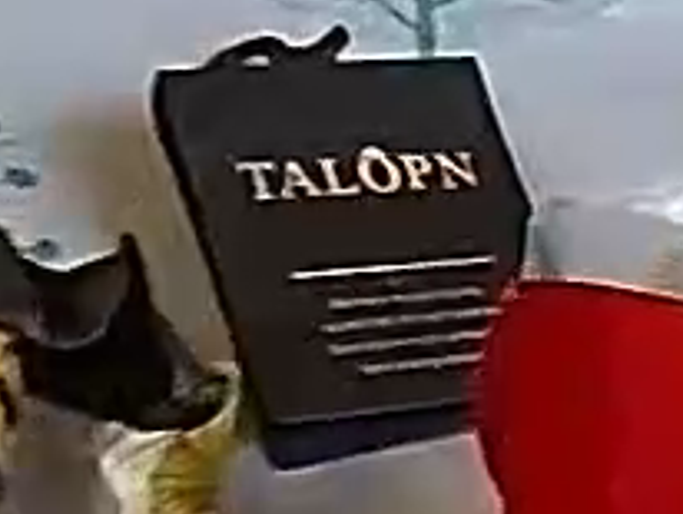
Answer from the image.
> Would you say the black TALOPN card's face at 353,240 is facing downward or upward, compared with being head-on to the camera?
Up.
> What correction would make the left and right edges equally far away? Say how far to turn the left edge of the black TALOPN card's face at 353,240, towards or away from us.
Turn it 18° away from us.
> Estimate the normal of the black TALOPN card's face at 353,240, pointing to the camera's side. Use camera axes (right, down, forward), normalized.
(0.25, -0.56, -0.79)
